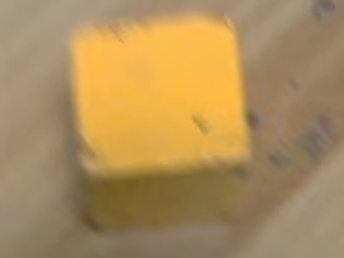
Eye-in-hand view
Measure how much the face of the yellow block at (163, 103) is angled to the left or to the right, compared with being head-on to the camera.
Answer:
2° right
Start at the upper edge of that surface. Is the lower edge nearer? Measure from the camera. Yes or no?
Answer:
yes
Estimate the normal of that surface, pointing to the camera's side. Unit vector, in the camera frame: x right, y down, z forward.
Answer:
(0.05, -0.48, -0.87)
